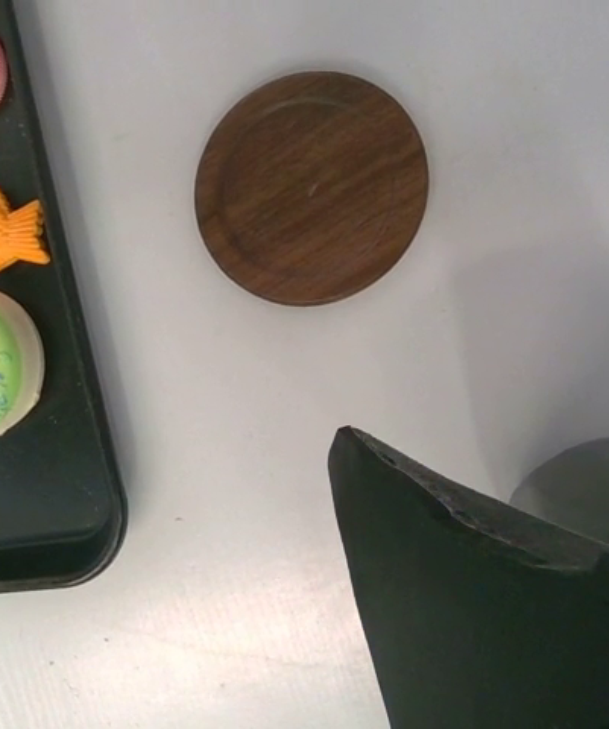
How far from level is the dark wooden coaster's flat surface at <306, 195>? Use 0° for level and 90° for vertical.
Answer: 0 deg
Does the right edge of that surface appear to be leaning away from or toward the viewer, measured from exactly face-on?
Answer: toward
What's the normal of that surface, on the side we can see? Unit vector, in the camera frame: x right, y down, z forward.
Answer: [-0.15, 0.09, -0.98]
